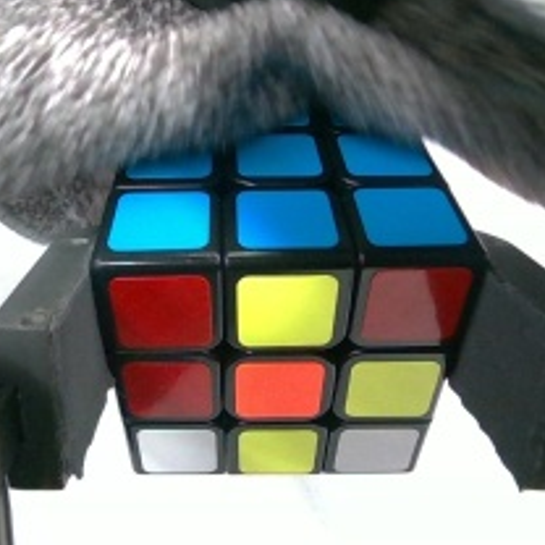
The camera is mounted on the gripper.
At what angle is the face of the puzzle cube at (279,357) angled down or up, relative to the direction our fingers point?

down by 13 degrees

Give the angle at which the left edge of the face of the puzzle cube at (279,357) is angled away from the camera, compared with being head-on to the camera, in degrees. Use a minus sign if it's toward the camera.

-7

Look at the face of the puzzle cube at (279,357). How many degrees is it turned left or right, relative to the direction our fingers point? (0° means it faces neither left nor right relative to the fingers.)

right by 1 degree

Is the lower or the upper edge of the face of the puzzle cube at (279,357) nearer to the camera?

upper

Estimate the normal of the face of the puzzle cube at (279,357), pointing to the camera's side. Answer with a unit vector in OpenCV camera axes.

[0.08, 0.58, -0.81]

